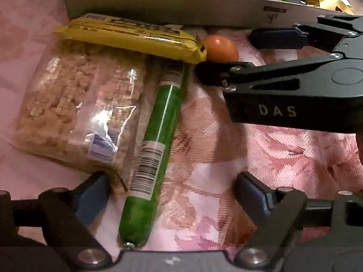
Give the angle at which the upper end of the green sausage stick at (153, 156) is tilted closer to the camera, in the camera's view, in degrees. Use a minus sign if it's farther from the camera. -29
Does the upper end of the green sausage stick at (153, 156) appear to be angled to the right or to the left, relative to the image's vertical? Right.
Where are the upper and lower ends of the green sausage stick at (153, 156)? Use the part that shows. (179, 61) and (128, 249)
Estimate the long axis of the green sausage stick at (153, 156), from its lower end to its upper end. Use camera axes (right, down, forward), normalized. x=0.19, y=-0.84, z=0.51
